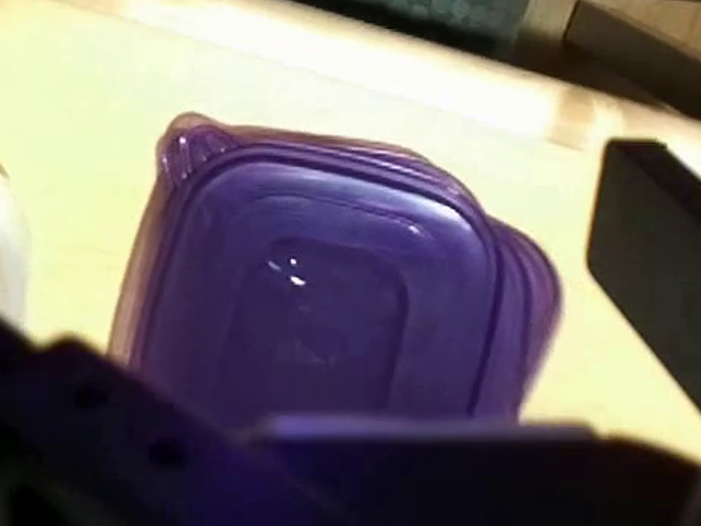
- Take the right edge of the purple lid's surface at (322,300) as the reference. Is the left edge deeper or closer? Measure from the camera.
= closer
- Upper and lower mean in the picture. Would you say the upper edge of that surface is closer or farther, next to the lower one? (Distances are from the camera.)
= closer
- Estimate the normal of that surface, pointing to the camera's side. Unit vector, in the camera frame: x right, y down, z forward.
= [0.18, 0.45, -0.88]
